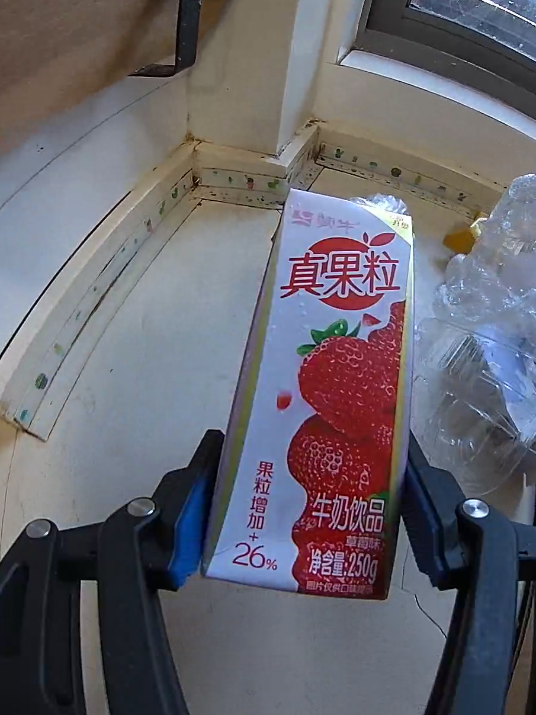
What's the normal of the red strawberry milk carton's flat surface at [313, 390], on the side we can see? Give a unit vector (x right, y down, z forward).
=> (0.03, -0.39, -0.92)
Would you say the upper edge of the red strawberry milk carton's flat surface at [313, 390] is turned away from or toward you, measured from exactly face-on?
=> Away from me
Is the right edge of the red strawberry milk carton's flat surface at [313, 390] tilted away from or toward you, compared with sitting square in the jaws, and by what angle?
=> 6° away from me
